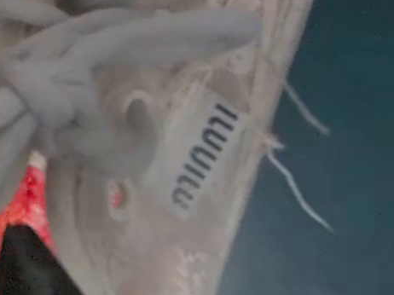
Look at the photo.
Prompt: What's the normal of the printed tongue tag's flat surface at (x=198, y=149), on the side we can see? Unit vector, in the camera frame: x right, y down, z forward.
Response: x=0.59, y=0.25, z=-0.77

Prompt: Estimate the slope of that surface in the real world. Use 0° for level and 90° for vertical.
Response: 27 degrees

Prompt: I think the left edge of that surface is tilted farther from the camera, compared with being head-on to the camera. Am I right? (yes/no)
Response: No

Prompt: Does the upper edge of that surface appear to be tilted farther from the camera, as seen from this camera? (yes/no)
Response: No

